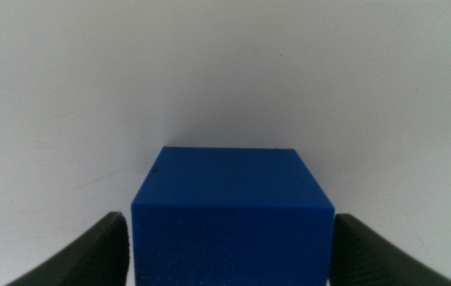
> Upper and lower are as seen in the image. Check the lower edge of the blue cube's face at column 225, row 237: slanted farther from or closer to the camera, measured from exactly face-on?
Farther from the camera.
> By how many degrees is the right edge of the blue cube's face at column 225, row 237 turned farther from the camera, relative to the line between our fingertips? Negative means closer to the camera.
0
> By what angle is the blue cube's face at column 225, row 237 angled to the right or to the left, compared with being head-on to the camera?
To the right by 3 degrees.
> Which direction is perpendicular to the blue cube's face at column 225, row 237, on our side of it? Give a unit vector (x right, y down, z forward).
(0.04, 0.30, -0.95)
